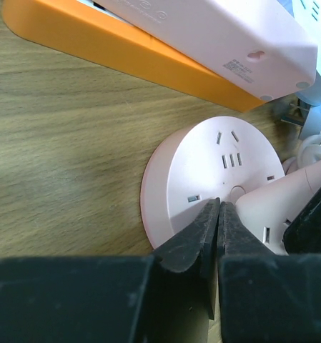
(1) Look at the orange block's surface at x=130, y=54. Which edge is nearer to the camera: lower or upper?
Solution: The upper edge
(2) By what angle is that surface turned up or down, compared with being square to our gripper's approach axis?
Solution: 30 deg down
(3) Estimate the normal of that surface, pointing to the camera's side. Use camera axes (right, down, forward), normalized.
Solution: (-0.01, 0.98, -0.18)
